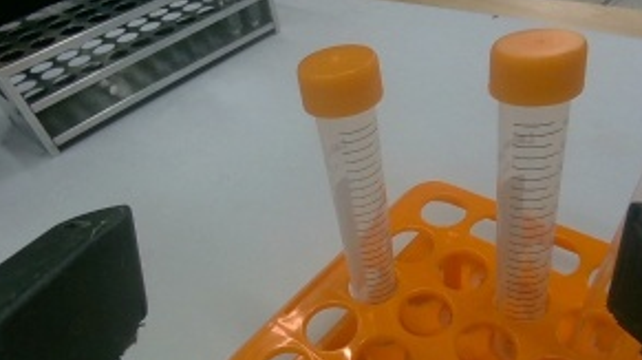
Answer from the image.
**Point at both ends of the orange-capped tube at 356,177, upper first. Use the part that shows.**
333,46 and 377,301

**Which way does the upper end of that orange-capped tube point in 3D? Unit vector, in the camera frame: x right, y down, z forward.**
[-0.19, -0.79, -0.58]

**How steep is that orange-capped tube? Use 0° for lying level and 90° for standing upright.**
88 deg

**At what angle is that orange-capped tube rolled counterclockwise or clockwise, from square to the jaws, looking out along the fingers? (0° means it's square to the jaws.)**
11 deg counterclockwise

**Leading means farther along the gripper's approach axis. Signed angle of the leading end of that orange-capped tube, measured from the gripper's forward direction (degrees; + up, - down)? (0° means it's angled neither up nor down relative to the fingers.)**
-66

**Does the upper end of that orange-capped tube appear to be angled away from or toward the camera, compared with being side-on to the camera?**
toward

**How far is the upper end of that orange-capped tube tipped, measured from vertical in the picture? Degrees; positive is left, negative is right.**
10

